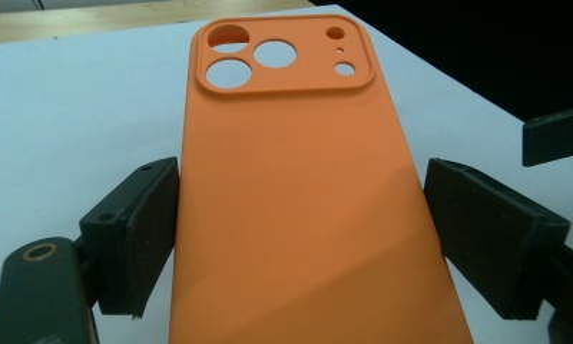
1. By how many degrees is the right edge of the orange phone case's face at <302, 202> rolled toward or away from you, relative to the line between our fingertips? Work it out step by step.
Normal (right, down, forward): (0.04, -0.45, -0.89)
Line between the fingertips: (1.00, 0.00, 0.06)
Result: toward me by 1 degree
